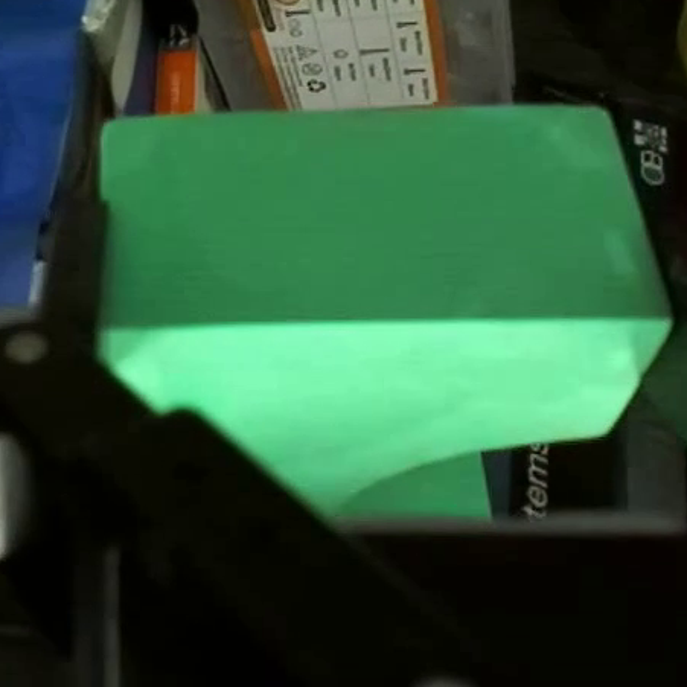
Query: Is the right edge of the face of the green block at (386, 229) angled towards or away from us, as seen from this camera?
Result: Away
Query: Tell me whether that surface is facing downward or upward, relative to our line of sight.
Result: Up
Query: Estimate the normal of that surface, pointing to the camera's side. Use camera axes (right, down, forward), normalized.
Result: [0.10, -0.52, -0.85]
